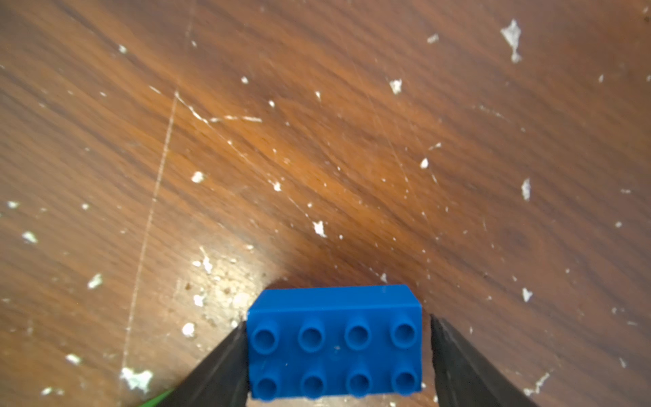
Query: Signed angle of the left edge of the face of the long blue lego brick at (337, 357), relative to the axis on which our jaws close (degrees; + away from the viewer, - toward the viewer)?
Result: -1
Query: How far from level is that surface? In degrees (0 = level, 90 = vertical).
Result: 4 degrees
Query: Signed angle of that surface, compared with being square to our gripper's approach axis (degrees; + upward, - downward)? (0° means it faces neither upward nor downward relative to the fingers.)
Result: 28
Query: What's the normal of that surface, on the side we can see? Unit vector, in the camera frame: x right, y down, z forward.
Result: (-0.04, -0.04, -1.00)
